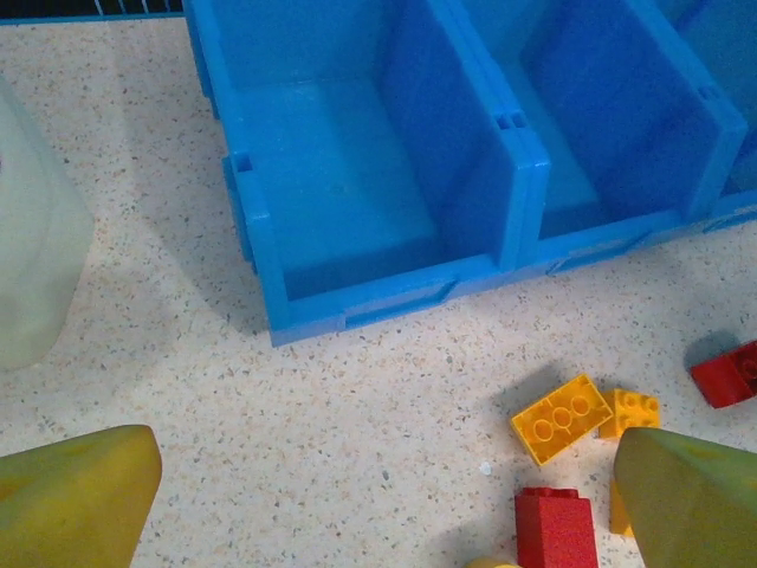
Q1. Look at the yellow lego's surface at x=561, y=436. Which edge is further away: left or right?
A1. the right edge

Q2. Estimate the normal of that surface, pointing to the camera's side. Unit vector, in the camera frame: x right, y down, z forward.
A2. x=0.17, y=-0.44, z=-0.88

